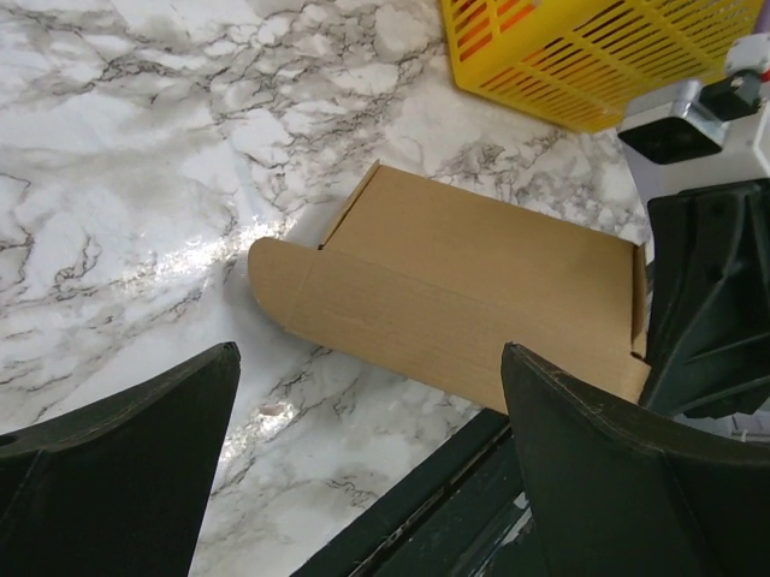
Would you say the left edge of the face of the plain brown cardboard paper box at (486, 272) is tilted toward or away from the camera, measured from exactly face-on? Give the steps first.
Normal (right, down, forward): x=0.10, y=-0.66, z=-0.75
Result: Toward the camera.

